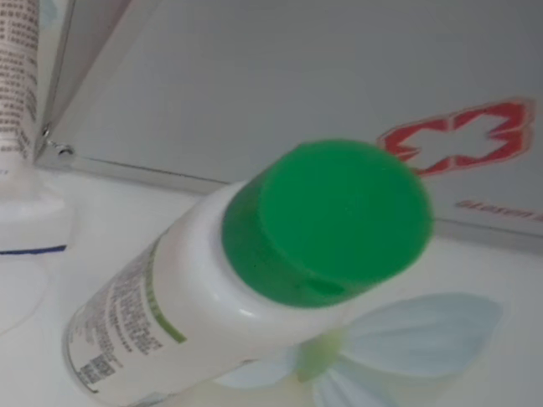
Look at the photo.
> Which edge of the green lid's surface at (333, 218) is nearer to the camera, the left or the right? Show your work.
Normal (right, down, forward): (0.59, -0.34, -0.73)
Result: the left edge
